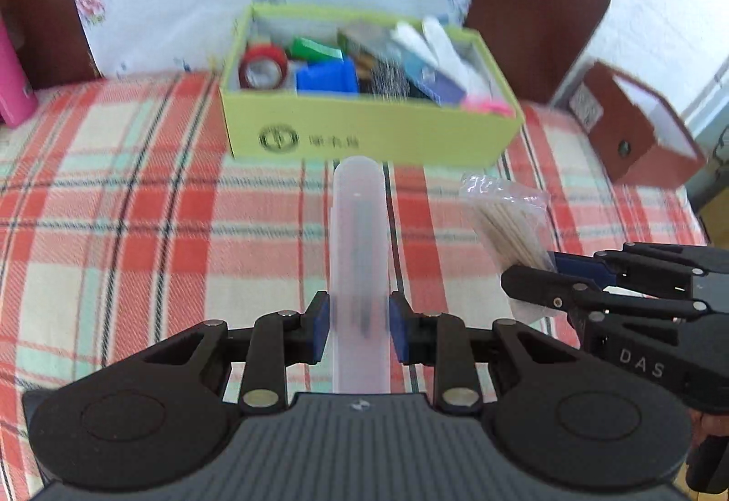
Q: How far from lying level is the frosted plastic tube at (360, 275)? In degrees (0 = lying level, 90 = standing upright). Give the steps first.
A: Ends: upper (360, 156); lower (361, 393)
Axis, lower to upper (right, down, forward): [-0.01, -0.96, 0.28]
Up: [0.20, -0.38, -0.91]
Result: 6 deg
